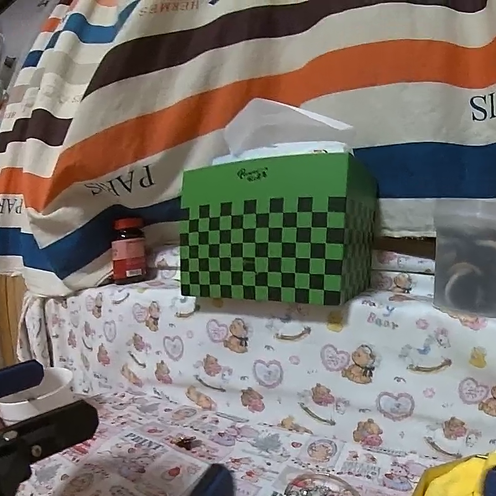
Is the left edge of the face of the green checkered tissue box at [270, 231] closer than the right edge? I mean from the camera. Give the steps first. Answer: Normal (right, down, forward): x=-0.51, y=0.04, z=-0.86
Result: No
